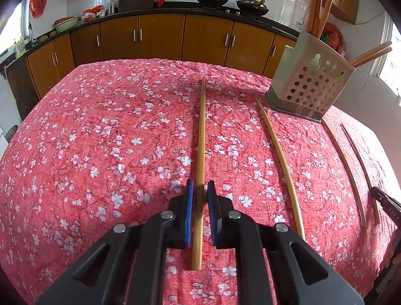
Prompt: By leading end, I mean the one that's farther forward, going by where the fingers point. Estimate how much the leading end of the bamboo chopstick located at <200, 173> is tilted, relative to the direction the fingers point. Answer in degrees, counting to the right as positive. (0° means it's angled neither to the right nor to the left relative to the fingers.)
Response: 3

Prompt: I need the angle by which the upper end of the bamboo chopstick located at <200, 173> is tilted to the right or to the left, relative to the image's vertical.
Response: right by 2 degrees

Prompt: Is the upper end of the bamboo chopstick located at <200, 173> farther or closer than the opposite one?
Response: farther

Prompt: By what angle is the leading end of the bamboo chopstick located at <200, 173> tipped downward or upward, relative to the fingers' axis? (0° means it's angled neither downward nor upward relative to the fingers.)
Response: up by 36 degrees

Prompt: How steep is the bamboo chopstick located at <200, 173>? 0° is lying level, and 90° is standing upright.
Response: 0 degrees

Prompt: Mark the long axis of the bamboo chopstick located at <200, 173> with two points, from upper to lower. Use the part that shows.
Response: <203, 76> and <196, 270>

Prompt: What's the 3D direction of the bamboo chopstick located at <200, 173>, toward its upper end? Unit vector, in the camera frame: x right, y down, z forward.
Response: (0.03, -0.80, 0.60)

